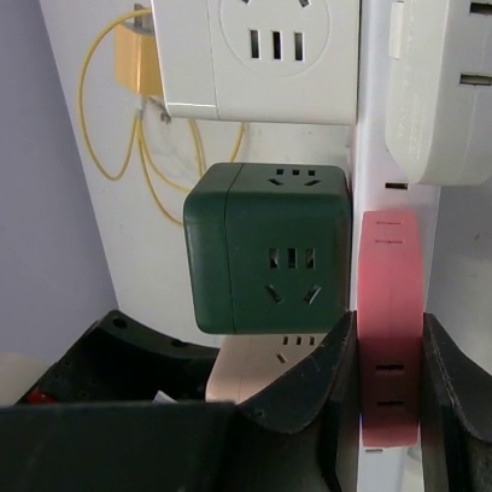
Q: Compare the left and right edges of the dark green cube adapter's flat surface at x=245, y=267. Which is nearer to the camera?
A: Right.
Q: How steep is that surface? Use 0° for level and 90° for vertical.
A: 45 degrees.
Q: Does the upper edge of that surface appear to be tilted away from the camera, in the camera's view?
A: Nope.
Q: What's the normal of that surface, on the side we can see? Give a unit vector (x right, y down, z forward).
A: (-0.21, 0.35, -0.91)
